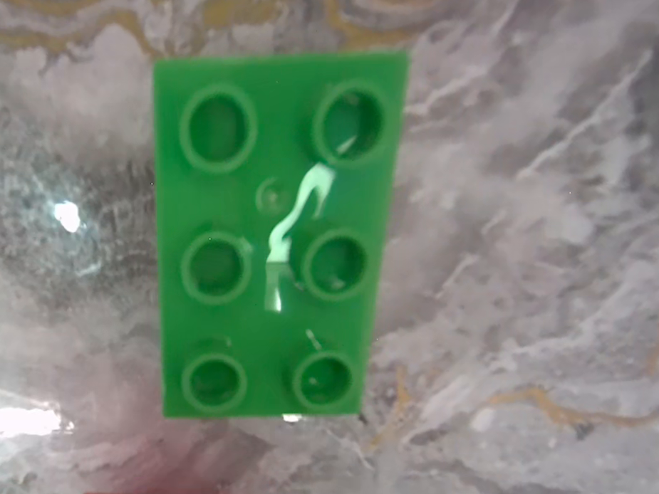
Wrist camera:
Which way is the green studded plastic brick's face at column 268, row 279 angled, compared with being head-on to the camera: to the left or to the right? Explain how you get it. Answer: Normal (right, down, forward): [0.28, 0.18, -0.94]
Result: Right.
